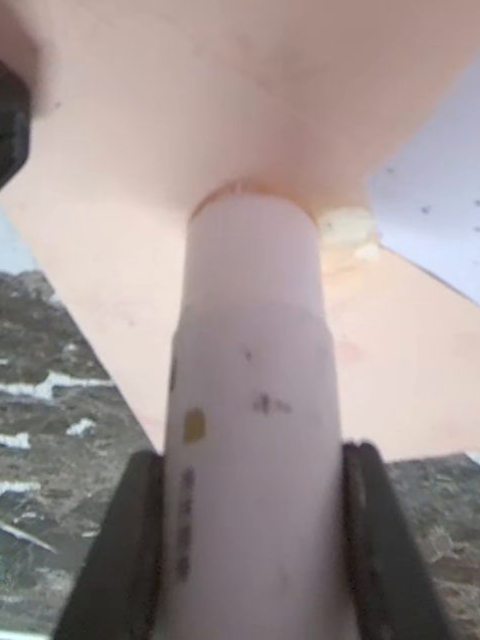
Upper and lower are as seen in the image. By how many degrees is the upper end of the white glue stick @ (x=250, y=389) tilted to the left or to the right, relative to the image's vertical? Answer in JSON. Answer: {"direction": "none", "degrees": 0}
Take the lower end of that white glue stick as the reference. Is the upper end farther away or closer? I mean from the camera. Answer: farther away
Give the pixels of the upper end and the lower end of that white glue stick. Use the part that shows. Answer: (x=250, y=191) and (x=250, y=639)
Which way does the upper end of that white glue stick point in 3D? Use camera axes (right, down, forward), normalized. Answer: [0.01, -0.86, 0.51]
